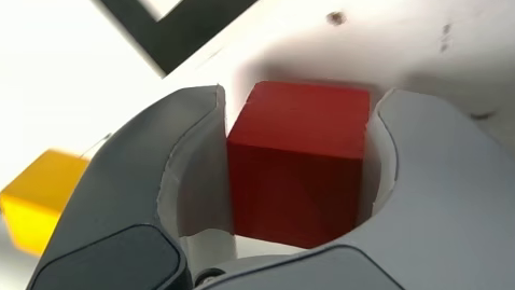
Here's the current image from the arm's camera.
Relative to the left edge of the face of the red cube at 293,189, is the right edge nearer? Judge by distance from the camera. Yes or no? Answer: yes
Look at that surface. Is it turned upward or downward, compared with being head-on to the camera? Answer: down
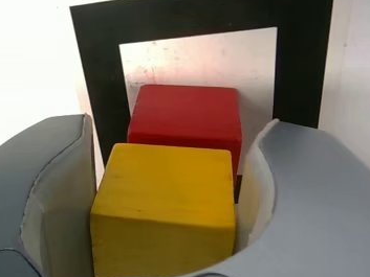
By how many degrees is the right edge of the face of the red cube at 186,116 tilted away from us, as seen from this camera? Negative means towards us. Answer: 4
